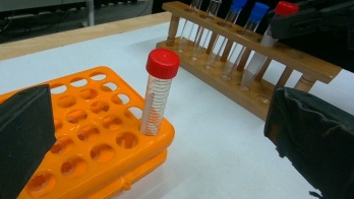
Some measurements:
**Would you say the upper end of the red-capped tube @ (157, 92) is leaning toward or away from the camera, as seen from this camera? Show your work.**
Ends: upper (166, 48); lower (147, 135)
Axis, lower to upper (right, down, forward): [0.22, -0.74, -0.63]
Result: Toward

